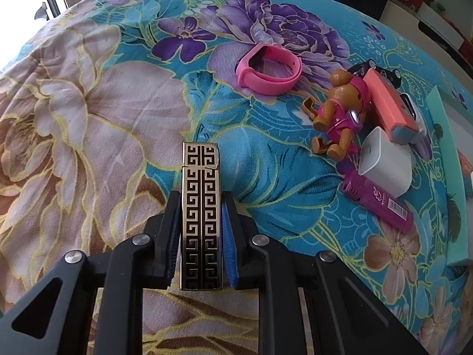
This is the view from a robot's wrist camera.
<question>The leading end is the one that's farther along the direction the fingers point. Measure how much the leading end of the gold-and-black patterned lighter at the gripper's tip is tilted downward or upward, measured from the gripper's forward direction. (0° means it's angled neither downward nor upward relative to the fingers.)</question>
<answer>Upward by 52 degrees.</answer>
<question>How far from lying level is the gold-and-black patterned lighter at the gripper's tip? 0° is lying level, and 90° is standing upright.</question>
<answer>7 degrees.</answer>
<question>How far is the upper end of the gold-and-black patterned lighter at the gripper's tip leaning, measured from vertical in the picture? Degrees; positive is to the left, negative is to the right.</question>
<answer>2</answer>
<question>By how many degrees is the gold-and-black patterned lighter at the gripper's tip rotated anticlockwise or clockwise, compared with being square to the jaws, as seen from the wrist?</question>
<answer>Anticlockwise by 2 degrees.</answer>
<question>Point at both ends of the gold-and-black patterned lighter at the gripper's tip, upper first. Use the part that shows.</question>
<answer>(199, 141) and (203, 289)</answer>
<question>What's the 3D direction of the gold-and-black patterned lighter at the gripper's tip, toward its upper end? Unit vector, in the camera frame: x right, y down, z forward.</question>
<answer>x=-0.08, y=-0.97, z=0.22</answer>
